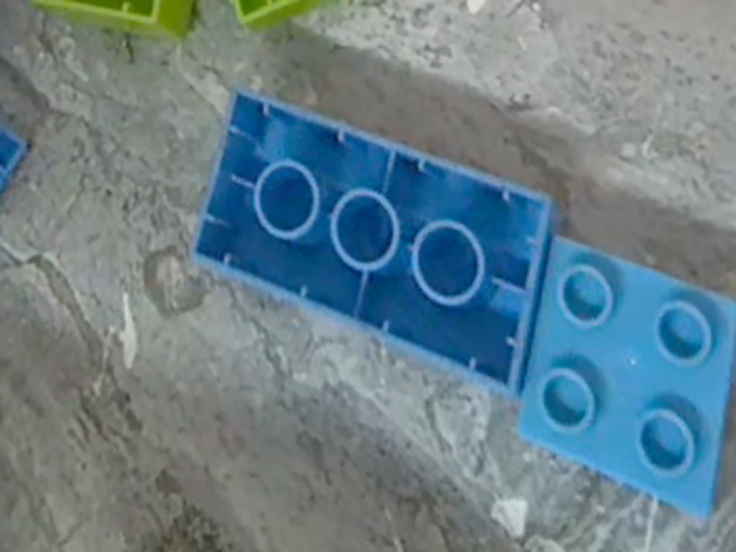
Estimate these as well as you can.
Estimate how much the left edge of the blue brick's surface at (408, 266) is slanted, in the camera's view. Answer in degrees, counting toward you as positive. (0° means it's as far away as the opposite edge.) -17
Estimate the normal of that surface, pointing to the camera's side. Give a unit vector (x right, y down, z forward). (-0.32, -0.05, -0.95)
